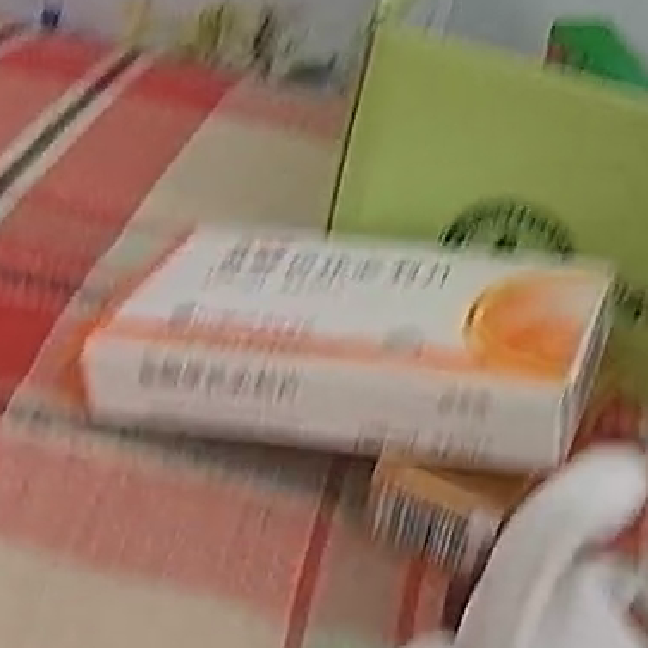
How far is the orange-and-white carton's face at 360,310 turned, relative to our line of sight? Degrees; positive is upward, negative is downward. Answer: 62
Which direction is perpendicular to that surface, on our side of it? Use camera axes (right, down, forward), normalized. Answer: [-0.07, -0.88, -0.47]
